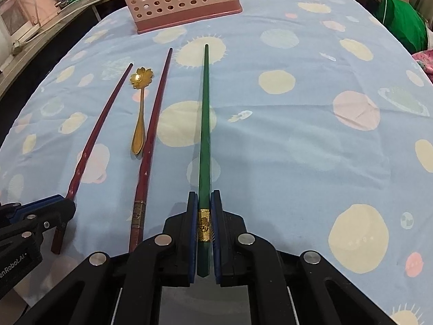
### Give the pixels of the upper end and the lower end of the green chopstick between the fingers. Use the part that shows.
(206, 44) and (203, 277)

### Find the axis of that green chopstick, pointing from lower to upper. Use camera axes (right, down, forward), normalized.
x=-0.02, y=-0.84, z=0.54

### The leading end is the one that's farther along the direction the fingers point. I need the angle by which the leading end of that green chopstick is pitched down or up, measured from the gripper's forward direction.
38° up

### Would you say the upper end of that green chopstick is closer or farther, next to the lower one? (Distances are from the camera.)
Farther

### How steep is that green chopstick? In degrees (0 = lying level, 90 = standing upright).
4°

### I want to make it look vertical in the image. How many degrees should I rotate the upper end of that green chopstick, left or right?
Turn it 1° left

